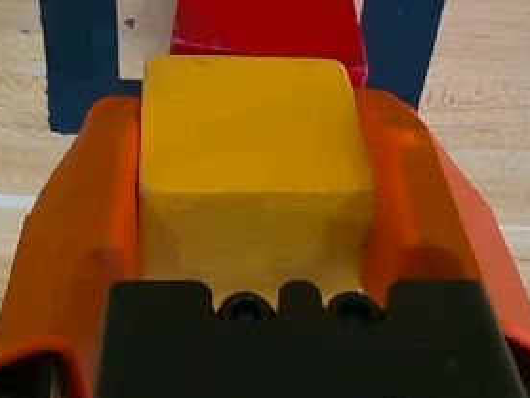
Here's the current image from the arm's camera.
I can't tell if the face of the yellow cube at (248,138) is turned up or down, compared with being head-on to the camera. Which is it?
Up
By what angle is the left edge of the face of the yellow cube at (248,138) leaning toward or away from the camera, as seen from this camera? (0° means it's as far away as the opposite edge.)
Toward the camera by 5°
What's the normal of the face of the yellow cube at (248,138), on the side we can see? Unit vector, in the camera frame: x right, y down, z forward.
(0.09, -0.59, -0.80)
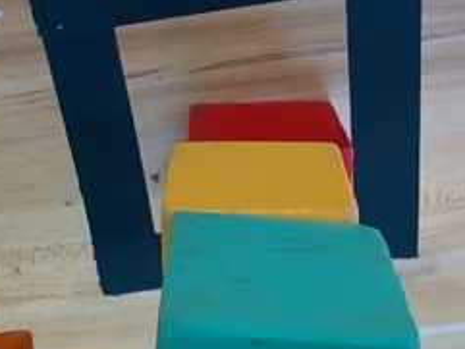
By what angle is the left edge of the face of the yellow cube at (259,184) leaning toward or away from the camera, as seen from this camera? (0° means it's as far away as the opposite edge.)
Away from the camera by 2°
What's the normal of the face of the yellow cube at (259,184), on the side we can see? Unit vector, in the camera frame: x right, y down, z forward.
(-0.03, -0.91, -0.41)
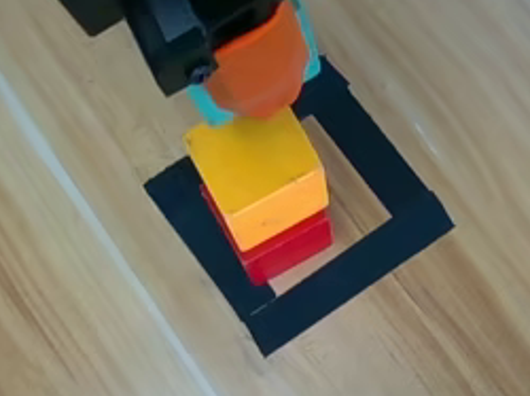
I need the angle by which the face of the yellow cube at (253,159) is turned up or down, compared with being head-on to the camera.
Up by 20°
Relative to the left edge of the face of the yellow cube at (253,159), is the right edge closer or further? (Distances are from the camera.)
Closer
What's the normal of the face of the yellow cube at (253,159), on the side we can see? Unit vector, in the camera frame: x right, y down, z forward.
(-0.14, -0.29, -0.95)
